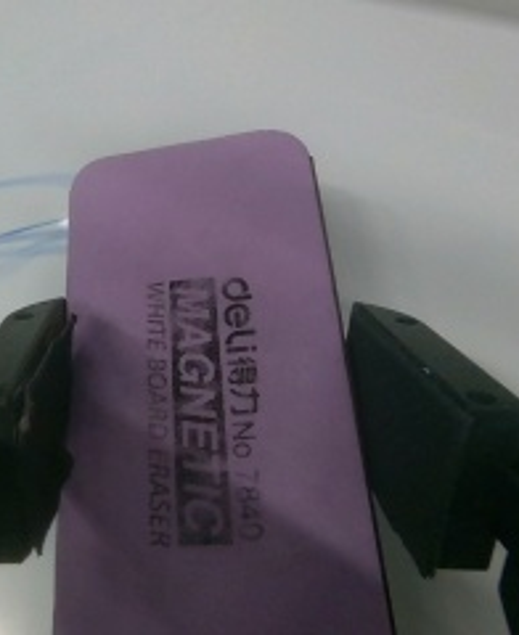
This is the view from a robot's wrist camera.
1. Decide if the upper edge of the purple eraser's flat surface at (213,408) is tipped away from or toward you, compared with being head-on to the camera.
Away from me.
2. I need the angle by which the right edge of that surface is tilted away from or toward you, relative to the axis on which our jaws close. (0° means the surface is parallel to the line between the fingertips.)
12 degrees toward me.
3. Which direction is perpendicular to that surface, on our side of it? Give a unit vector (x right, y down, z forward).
x=-0.02, y=-0.34, z=-0.94
